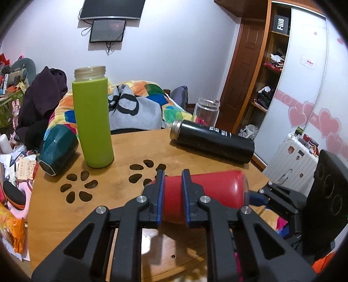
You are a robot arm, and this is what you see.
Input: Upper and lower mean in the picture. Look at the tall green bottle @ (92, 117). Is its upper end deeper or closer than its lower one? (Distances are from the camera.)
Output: closer
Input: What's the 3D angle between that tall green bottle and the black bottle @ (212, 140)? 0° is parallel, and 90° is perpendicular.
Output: 88°
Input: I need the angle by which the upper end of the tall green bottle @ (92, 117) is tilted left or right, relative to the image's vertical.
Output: 6° left
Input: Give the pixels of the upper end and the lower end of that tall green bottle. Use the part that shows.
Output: (91, 66) and (100, 167)
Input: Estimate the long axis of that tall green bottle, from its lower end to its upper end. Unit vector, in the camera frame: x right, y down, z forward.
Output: [0.15, -0.85, -0.51]
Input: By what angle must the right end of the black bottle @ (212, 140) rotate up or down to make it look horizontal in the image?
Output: turn it 18° up
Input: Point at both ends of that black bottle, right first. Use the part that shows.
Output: (253, 154) and (171, 127)
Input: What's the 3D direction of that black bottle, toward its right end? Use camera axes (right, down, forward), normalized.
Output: [0.94, 0.31, -0.15]
